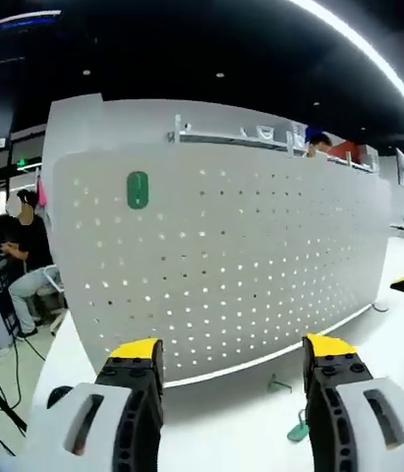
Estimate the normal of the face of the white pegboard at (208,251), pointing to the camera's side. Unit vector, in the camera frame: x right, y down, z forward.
[0.27, 0.16, -0.95]
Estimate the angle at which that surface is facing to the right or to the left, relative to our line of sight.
Right by 18°
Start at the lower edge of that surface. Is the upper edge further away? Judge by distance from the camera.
No
